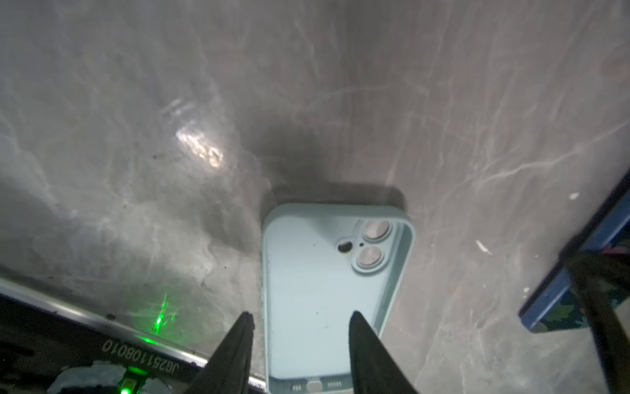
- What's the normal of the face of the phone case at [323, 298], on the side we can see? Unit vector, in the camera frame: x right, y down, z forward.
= (0.16, 0.46, -0.88)
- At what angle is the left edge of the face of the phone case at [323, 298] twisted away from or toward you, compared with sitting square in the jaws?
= 6° toward
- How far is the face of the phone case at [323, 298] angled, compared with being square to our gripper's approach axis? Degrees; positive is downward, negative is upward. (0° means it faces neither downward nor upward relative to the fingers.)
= 1
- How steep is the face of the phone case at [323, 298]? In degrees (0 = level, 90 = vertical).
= 0°
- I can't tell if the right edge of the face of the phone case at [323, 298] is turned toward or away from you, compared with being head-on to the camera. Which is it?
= Away
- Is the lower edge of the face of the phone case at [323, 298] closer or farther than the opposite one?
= Farther
